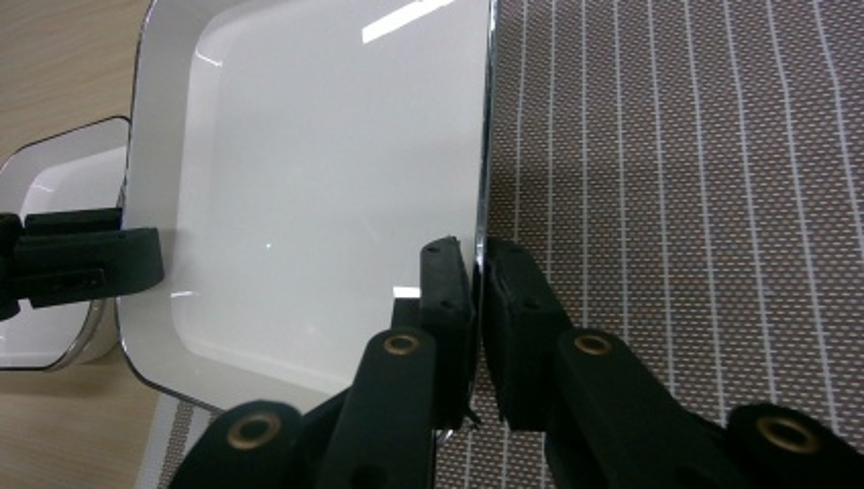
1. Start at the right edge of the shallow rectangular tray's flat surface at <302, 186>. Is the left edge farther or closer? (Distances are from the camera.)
Farther.
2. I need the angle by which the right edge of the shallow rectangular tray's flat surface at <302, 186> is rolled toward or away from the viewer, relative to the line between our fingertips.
Toward by 25°.
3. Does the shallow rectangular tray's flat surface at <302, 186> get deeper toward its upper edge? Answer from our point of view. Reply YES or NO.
YES
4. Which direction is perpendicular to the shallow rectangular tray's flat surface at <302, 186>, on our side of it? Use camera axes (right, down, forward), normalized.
(-0.41, -0.10, -0.91)
